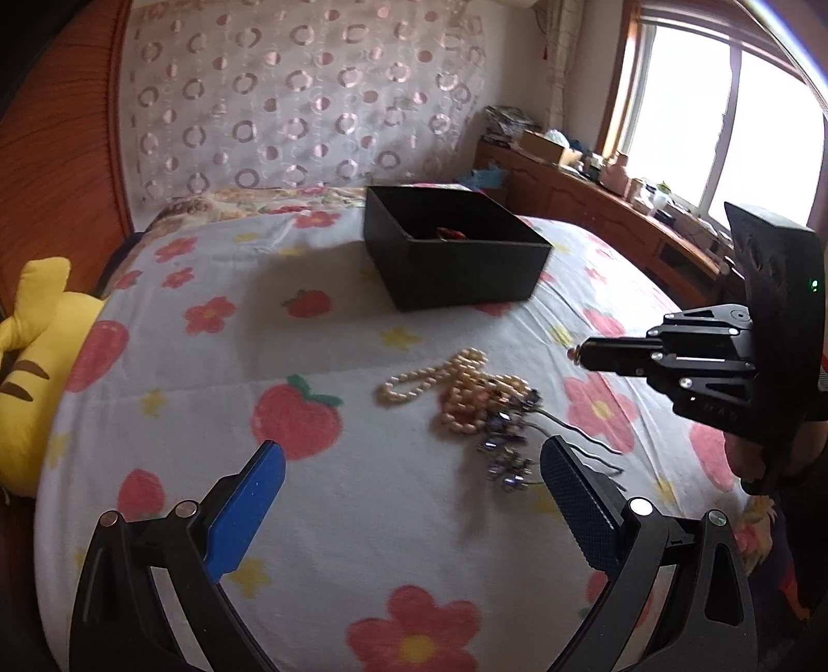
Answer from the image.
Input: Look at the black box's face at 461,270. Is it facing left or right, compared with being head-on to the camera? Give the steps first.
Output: Normal (right, down, forward): [0.33, 0.67, -0.66]
Result: right
